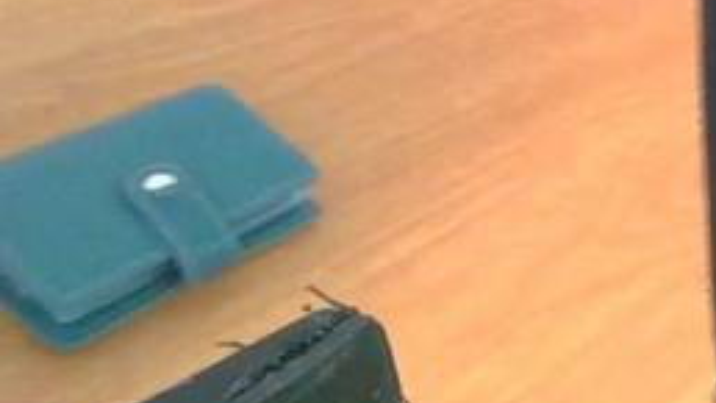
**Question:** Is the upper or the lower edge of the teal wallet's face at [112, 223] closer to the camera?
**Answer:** lower

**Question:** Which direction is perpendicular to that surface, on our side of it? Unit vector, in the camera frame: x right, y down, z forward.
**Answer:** (0.14, -0.66, -0.74)

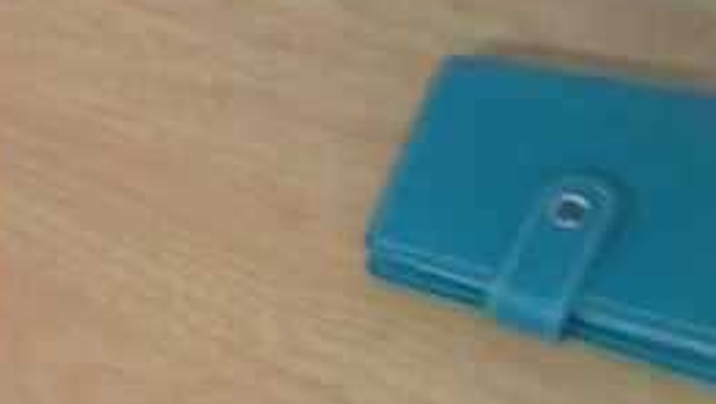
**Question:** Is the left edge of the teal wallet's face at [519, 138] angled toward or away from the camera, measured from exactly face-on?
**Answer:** away

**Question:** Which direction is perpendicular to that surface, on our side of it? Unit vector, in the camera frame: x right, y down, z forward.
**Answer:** (-0.24, -0.38, -0.89)

